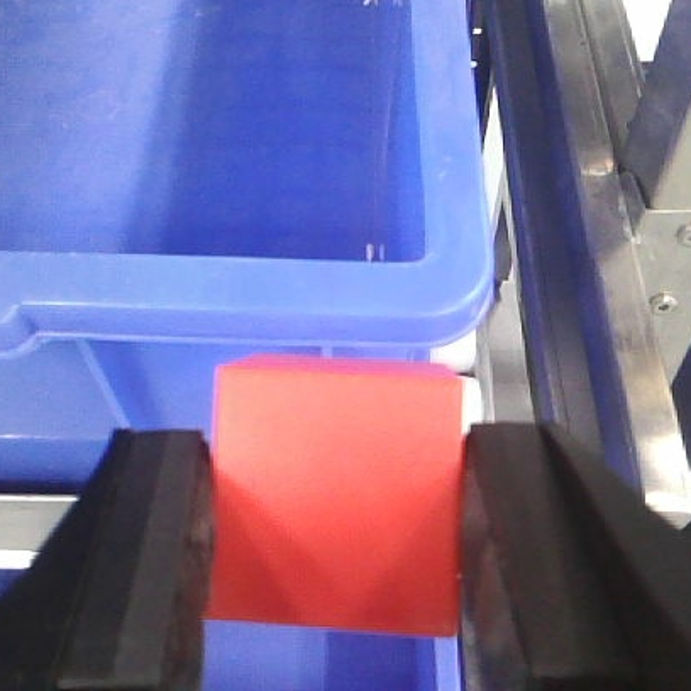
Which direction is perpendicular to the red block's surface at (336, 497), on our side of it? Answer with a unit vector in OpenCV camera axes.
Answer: (-0.03, 0.11, -0.99)
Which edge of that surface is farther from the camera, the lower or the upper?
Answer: Lower.
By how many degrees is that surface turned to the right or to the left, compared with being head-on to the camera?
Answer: Left by 3°.
